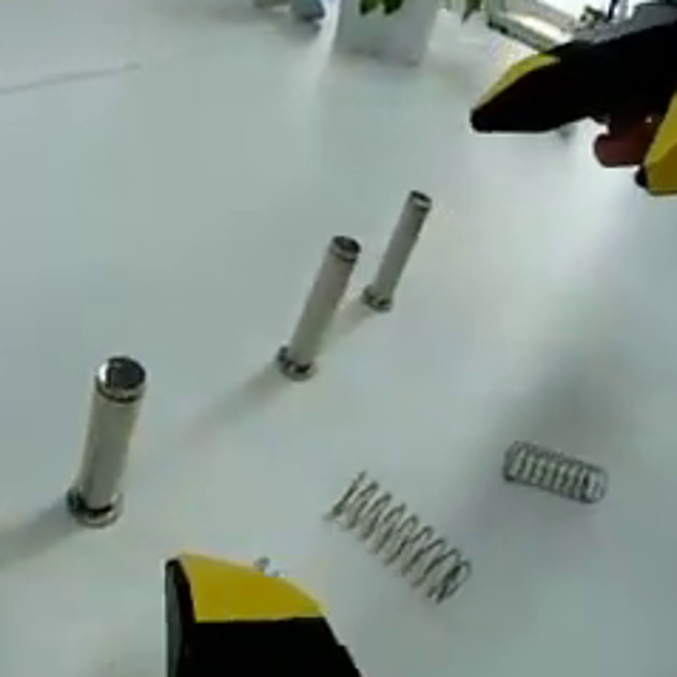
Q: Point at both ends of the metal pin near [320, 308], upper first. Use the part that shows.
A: [350, 238] and [288, 376]
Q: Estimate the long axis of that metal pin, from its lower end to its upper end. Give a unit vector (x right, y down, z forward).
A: (0.37, -0.71, -0.60)
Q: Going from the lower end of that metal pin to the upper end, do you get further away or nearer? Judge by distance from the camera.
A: Nearer
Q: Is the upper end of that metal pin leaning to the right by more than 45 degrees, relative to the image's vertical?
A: No
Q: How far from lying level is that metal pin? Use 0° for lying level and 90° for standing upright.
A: 88 degrees
